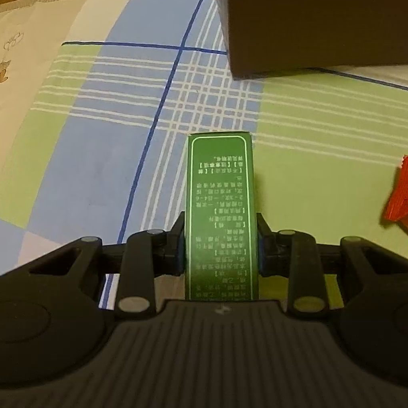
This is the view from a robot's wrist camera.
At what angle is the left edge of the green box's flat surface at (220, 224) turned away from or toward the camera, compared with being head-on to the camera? 3 deg away.
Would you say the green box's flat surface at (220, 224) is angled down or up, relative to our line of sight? Up.
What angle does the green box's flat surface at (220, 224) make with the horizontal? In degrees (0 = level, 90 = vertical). 1 deg.
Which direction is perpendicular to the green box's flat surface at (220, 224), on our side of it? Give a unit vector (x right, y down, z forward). [-0.10, -0.25, -0.96]
